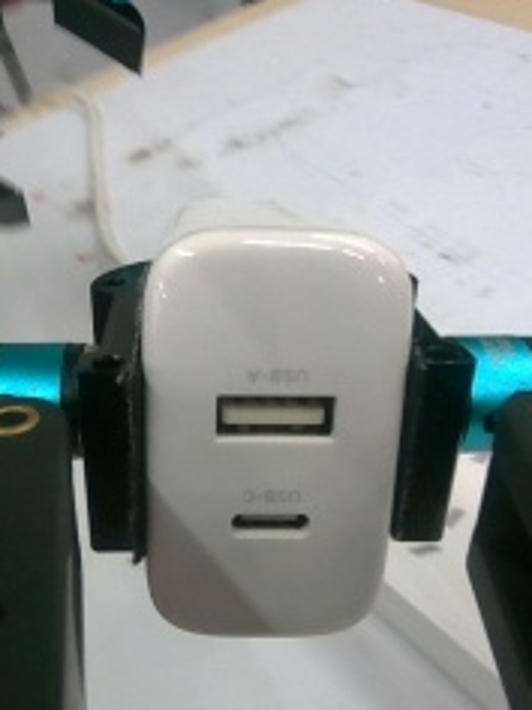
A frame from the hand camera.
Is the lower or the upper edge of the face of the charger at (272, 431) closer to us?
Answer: upper
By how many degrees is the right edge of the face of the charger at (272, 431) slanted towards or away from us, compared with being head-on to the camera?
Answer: 5° away
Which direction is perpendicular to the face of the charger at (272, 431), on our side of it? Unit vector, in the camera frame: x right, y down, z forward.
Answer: [0.08, 0.25, -0.96]
